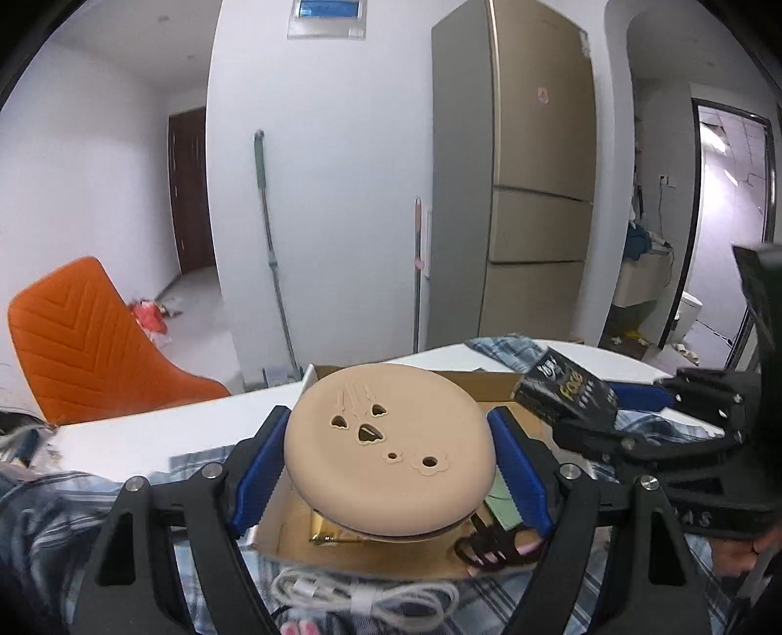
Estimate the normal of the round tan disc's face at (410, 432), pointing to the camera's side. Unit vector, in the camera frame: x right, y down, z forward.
[0.07, -0.85, -0.52]
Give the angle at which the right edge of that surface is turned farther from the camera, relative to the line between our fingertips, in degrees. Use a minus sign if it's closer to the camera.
3
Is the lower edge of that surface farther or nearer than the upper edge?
Nearer.
